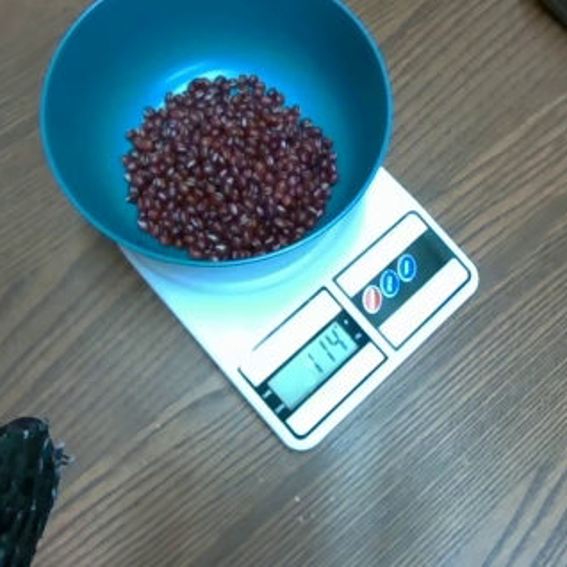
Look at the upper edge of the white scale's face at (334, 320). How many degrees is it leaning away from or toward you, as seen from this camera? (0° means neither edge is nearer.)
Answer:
6 deg away from me
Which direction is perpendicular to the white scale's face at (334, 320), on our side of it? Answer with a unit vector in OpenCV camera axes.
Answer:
[0.07, -0.16, -0.98]
